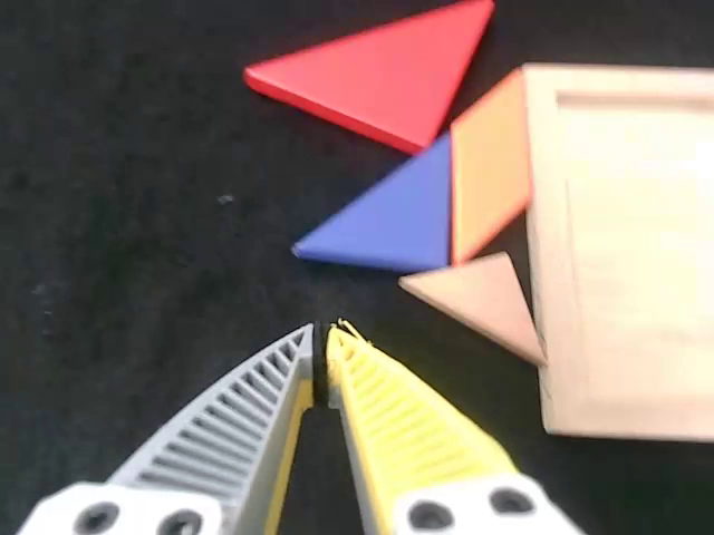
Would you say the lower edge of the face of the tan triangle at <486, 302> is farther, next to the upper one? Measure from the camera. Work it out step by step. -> Normal (right, down, forward): x=0.01, y=-0.25, z=-0.97
Result: No.
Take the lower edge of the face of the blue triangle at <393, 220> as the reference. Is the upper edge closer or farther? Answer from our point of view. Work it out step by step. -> Normal (right, down, forward): x=0.05, y=-0.28, z=-0.96
Result: Farther.
